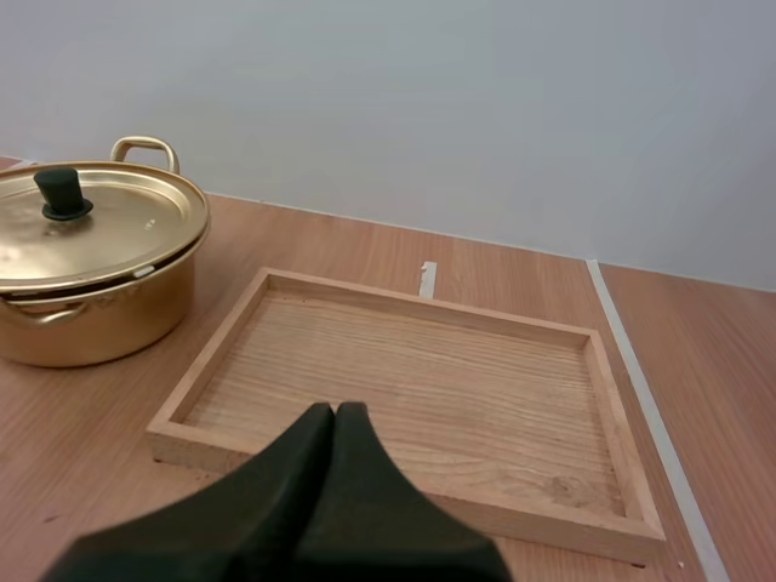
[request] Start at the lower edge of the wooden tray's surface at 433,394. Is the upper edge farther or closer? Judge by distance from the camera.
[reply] Farther.
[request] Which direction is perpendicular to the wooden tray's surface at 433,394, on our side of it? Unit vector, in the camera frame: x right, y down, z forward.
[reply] x=0.12, y=-0.80, z=-0.59
